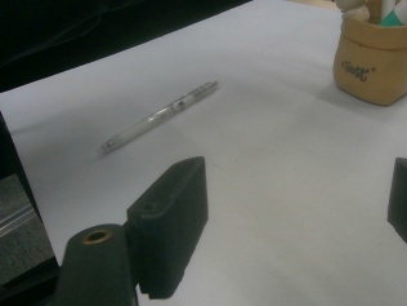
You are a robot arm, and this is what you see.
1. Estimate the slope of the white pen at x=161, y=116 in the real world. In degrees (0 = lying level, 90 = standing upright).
0°
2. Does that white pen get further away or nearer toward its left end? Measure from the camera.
Nearer
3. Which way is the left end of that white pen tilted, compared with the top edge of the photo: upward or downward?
Down
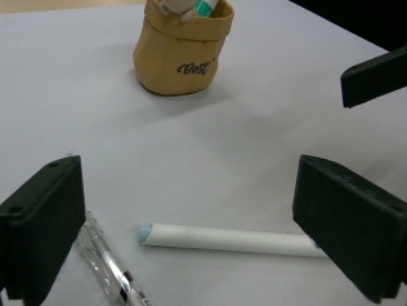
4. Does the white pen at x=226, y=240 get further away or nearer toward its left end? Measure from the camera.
Nearer
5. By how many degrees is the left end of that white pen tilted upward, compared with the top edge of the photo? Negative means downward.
4
